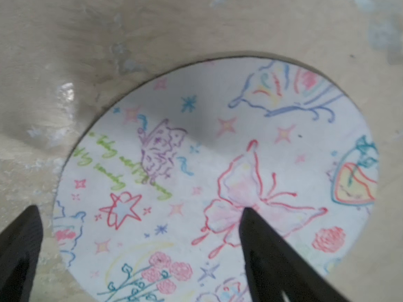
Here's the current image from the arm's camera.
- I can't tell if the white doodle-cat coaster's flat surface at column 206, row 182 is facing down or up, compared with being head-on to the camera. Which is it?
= Down.
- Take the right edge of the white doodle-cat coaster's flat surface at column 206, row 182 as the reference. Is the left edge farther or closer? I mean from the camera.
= Closer.
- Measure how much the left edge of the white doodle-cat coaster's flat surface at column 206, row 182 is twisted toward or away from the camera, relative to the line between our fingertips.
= 1 deg toward.
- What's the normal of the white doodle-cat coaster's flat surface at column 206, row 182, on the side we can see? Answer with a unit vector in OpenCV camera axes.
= x=0.20, y=0.54, z=-0.81
